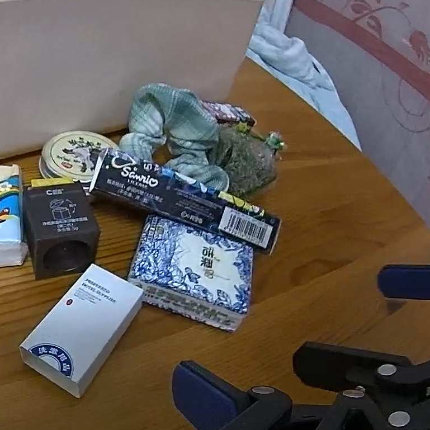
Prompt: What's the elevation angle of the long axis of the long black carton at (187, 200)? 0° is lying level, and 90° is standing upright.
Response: 11 deg.

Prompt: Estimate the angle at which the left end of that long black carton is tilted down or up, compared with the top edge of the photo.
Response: Up by 21 deg.

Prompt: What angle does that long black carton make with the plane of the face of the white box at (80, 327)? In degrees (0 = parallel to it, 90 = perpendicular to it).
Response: 11 deg.

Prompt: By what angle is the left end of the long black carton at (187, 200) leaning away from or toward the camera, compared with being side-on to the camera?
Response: Toward by 19 deg.

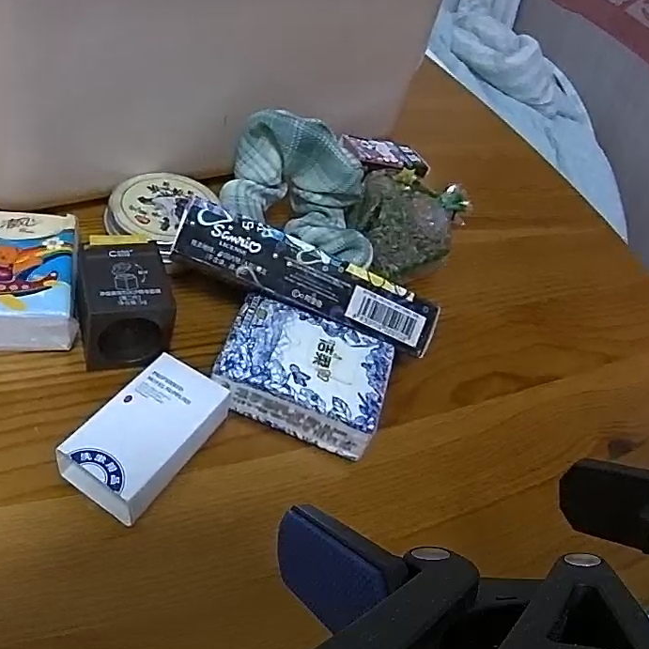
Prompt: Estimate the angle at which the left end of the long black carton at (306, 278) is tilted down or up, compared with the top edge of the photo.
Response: Up by 24 deg.

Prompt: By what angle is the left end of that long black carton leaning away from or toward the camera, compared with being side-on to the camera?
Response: Toward by 14 deg.

